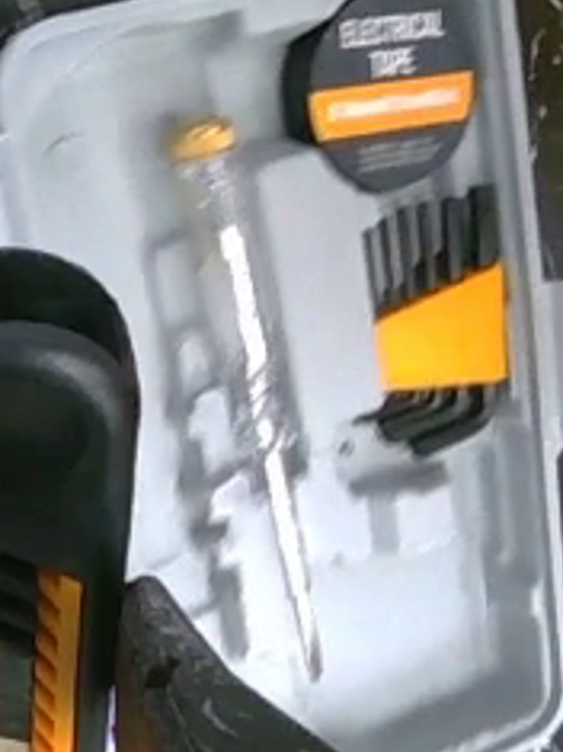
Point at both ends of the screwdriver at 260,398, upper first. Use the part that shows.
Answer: 202,120 and 317,677
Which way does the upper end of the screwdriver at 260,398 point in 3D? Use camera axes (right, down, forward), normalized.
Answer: [-0.19, -0.94, -0.29]
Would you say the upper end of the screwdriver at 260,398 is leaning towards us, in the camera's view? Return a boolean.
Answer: true
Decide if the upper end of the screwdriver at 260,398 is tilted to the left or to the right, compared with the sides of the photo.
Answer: to the left
